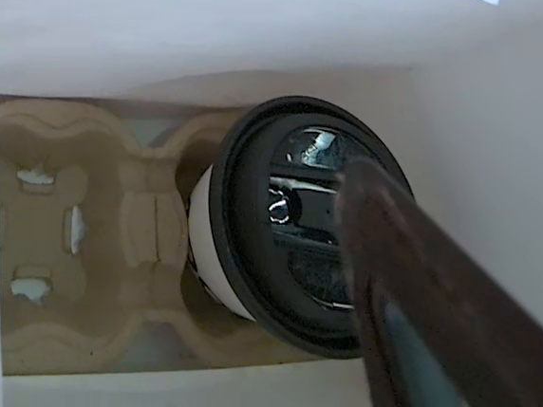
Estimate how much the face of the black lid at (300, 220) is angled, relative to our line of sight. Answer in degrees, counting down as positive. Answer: -7
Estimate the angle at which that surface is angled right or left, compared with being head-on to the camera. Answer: 24 deg right
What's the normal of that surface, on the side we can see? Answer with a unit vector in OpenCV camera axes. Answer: x=0.38, y=-0.12, z=-0.92
